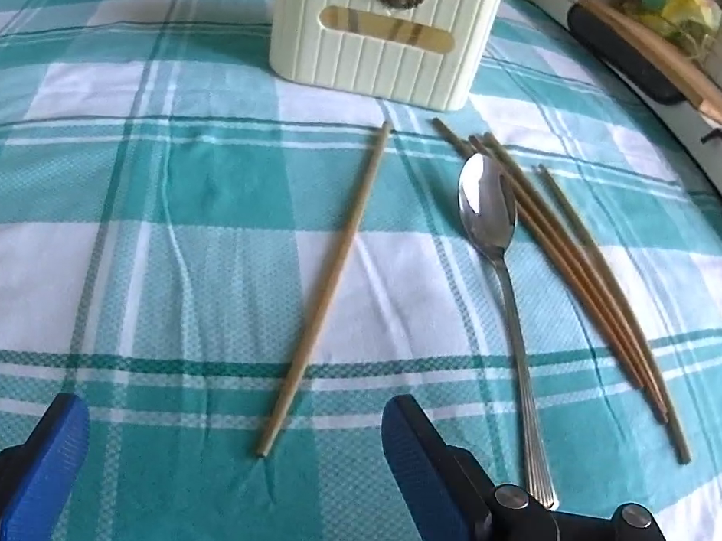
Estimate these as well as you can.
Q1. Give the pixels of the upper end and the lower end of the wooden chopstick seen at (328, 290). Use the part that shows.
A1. (387, 121) and (259, 457)

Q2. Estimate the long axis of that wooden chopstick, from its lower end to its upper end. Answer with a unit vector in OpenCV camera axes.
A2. x=0.23, y=-0.71, z=0.67

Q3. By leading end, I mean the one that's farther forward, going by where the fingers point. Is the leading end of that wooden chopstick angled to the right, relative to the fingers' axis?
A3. Yes

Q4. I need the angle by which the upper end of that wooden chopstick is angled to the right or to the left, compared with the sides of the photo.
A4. 21° to the right

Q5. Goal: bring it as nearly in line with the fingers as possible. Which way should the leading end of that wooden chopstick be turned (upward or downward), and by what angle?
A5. Turn it 36° downward

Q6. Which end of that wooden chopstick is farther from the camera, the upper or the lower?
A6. The upper end

